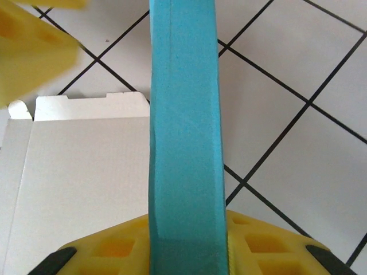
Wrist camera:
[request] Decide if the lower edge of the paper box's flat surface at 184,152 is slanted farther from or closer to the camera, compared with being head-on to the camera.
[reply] closer
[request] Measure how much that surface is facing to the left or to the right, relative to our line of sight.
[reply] right by 2°
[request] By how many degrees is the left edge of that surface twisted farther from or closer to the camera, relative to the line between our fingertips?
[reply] closer by 2°
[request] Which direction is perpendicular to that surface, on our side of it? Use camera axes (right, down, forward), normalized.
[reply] [0.02, -0.29, -0.96]
